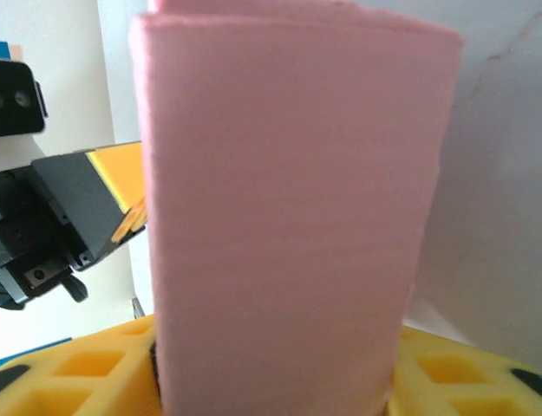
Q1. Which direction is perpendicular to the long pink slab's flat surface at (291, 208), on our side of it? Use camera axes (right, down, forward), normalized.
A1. [0.19, 0.29, -0.94]

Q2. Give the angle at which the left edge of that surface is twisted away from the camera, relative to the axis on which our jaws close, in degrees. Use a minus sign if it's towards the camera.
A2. -10

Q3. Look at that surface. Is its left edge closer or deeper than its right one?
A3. closer

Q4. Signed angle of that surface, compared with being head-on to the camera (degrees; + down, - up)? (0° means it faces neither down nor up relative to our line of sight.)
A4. 17

